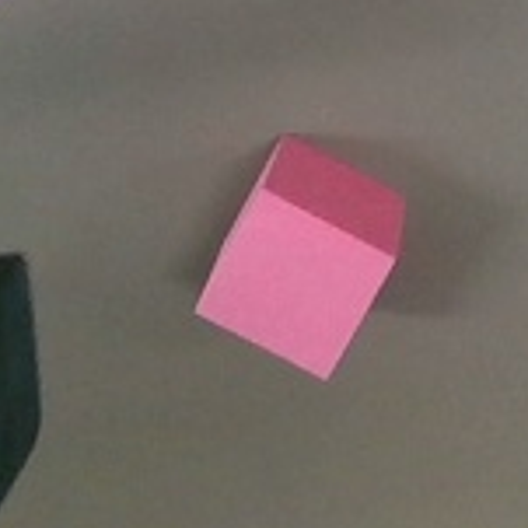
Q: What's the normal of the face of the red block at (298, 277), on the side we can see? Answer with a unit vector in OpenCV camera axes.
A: [-0.22, 0.42, -0.88]
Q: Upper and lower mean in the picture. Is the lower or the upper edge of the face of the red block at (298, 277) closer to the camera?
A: the upper edge
